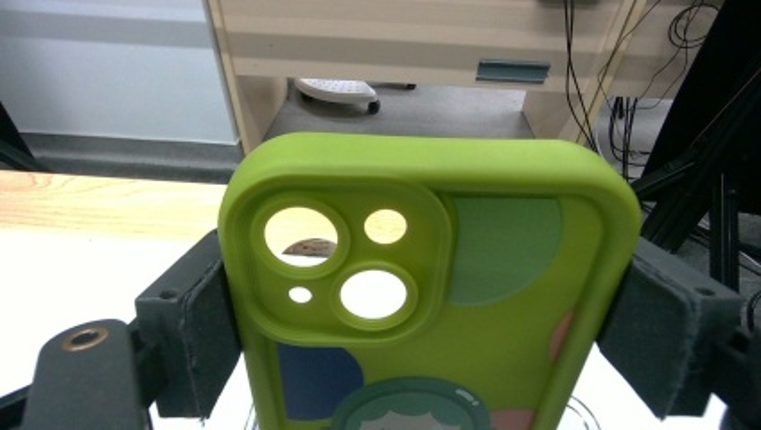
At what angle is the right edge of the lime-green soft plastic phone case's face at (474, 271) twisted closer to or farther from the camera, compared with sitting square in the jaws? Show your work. Normal (right, down, forward): (0.01, 0.49, -0.87)
Line between the fingertips: (1.00, 0.01, 0.01)
Result: 0°
